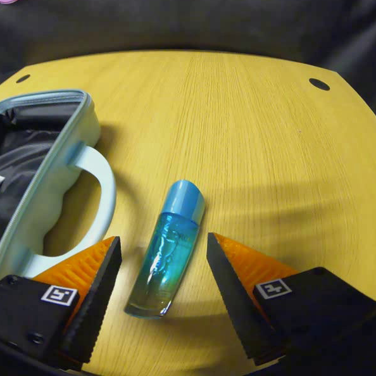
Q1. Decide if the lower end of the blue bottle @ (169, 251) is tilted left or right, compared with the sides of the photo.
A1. left

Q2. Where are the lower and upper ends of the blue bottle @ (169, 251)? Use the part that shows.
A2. (143, 318) and (190, 181)

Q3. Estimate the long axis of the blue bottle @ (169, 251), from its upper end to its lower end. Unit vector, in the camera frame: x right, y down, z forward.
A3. [-0.22, 0.90, -0.37]

